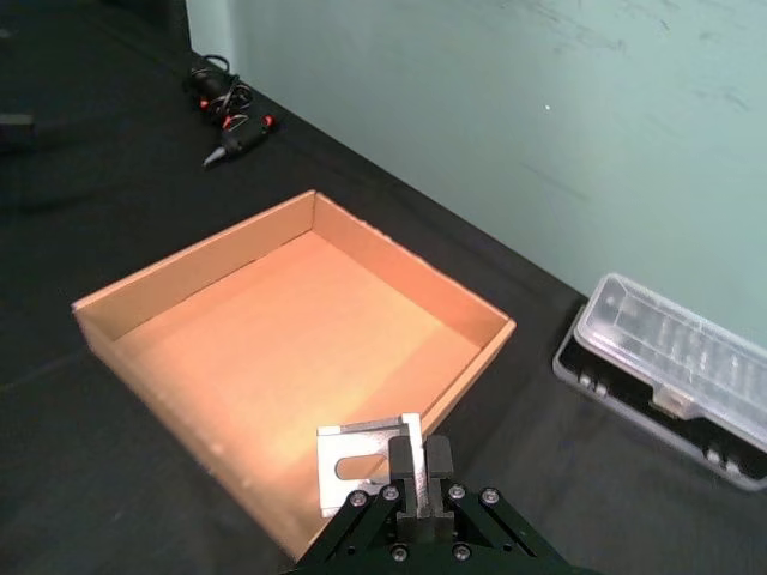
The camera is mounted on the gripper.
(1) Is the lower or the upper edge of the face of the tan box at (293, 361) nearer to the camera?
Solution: The lower edge.
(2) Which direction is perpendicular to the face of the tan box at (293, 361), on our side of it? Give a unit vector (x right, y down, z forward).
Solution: (0.20, -0.70, -0.69)
